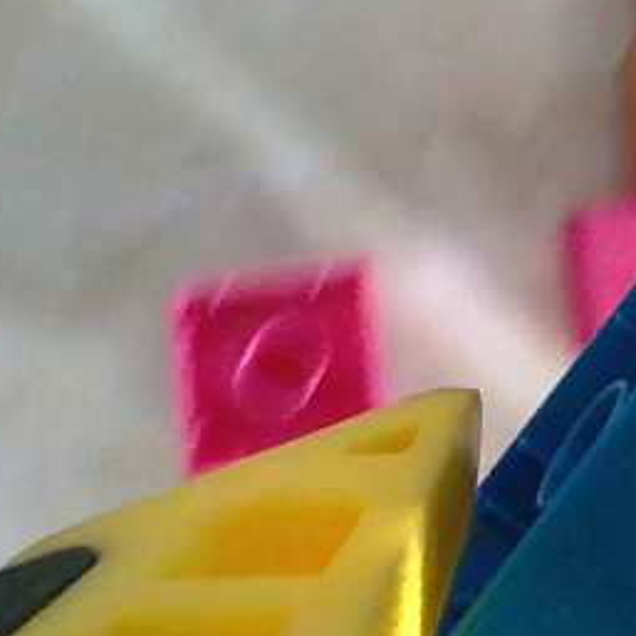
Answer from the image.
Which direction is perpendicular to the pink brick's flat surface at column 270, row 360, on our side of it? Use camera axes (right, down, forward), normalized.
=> [-0.12, 0.05, -0.99]
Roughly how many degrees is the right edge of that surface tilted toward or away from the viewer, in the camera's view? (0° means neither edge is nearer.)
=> toward by 9°
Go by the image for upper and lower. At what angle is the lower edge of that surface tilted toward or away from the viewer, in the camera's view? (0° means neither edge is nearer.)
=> away by 5°
